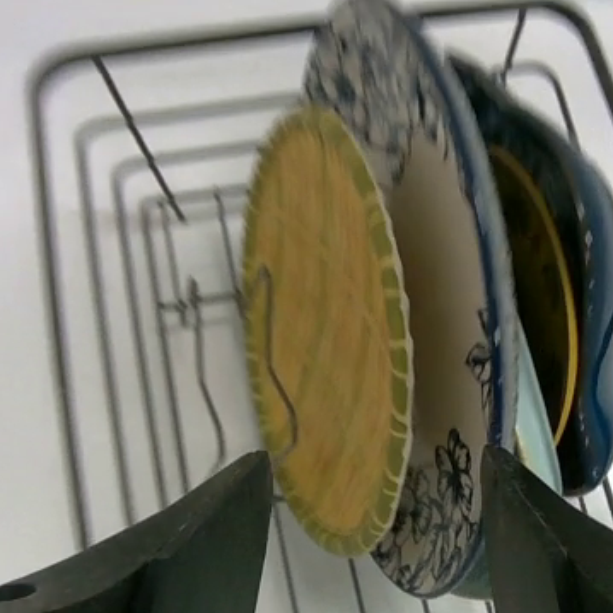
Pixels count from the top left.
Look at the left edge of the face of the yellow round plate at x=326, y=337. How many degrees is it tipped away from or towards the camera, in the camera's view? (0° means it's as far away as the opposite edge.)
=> 64 degrees away from the camera.
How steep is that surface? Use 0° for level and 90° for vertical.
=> 67 degrees.
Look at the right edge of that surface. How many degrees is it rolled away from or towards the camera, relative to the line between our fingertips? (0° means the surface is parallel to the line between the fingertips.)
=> 57 degrees towards the camera.
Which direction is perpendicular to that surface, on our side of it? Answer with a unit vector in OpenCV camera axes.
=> (-0.91, 0.04, -0.41)
